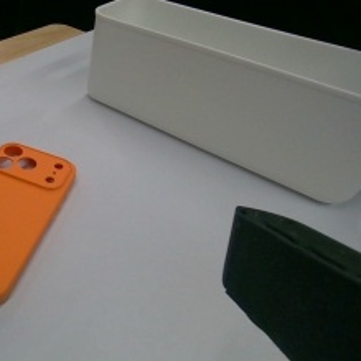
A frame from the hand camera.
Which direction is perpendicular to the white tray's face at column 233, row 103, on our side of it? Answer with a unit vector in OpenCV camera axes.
(-0.42, 0.49, -0.76)
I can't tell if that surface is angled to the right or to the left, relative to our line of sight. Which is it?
Left.
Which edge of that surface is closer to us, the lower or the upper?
Upper.
